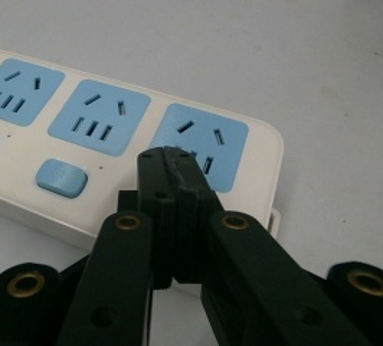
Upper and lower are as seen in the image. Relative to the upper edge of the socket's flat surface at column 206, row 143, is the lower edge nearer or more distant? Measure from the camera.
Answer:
Nearer.
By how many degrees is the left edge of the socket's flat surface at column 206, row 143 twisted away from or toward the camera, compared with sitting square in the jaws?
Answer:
3° away from the camera.
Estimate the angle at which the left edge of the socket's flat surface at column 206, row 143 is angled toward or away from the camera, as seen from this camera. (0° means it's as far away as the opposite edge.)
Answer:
8° toward the camera.
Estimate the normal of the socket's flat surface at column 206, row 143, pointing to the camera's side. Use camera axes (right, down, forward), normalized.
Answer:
(0.08, -0.48, -0.87)
